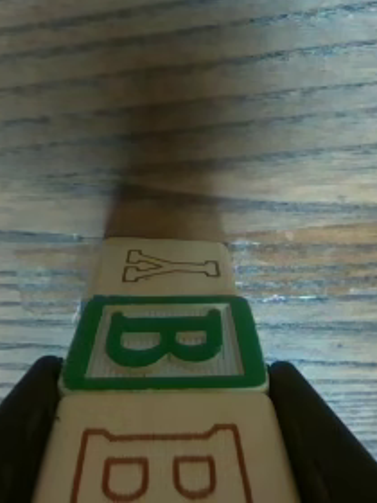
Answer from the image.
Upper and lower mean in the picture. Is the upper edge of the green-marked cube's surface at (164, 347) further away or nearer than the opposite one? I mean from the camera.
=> Further away
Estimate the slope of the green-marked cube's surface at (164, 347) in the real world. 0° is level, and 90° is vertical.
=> 85 deg
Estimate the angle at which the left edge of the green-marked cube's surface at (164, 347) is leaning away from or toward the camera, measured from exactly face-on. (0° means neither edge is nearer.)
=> 2 deg toward
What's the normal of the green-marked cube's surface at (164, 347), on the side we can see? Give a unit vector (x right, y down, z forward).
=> (0.04, -0.89, -0.45)
